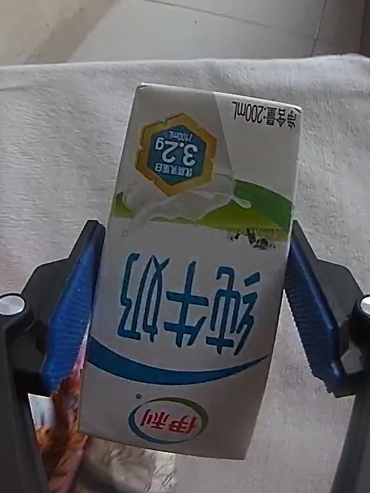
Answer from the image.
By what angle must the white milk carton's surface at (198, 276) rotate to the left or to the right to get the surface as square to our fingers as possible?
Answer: turn it right by 1°
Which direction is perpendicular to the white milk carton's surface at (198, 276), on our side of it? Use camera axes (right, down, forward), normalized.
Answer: x=-0.02, y=-0.03, z=-1.00
